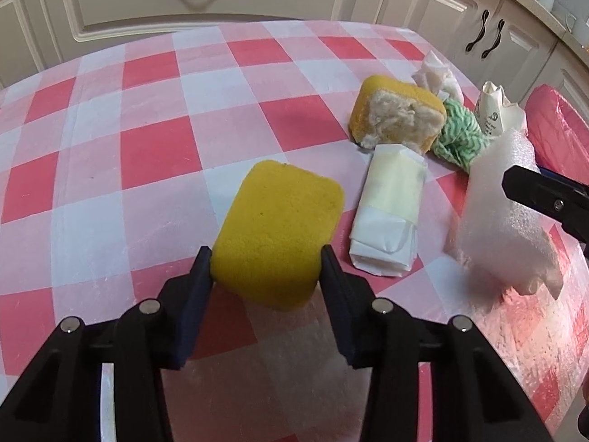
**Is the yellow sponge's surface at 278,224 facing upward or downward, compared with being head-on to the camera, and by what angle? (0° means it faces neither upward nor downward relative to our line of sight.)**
Up by 26°

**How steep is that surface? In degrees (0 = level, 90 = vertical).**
2°

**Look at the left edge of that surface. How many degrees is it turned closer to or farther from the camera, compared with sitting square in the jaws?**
Closer by 2°

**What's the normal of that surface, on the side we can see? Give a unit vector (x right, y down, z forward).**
x=0.14, y=-0.44, z=-0.89

